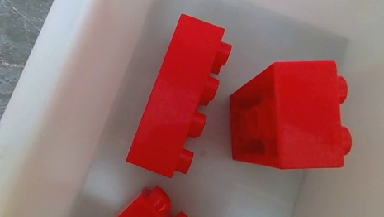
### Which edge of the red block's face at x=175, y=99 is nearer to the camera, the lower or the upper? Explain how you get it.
Normal (right, down, forward): [0.11, -0.13, -0.99]
Result: The lower edge.

